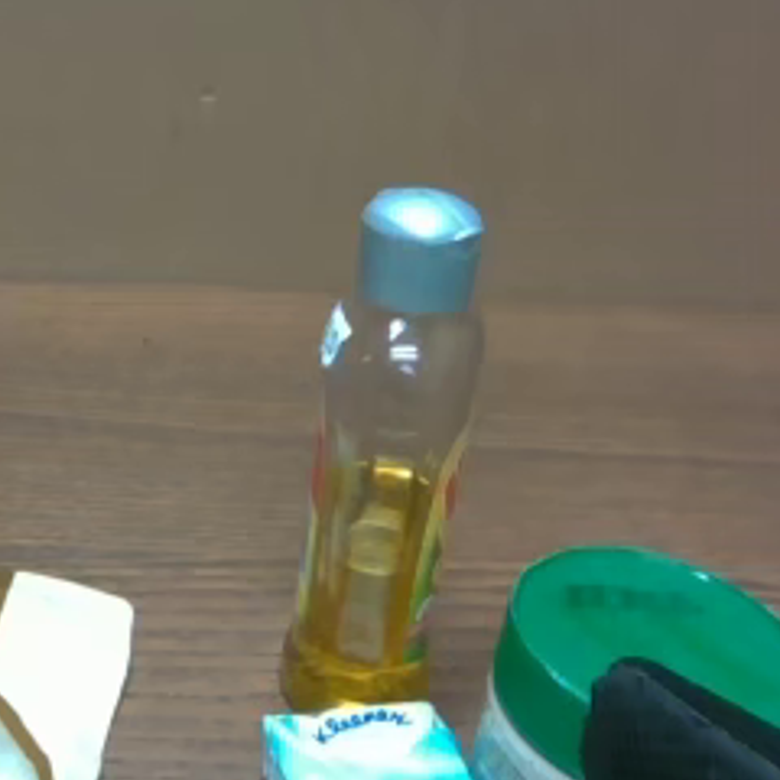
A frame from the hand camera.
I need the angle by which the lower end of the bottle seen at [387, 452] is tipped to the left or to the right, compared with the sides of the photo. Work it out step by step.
Ends: lower [348, 722]; upper [424, 190]
Result: 8 deg to the left

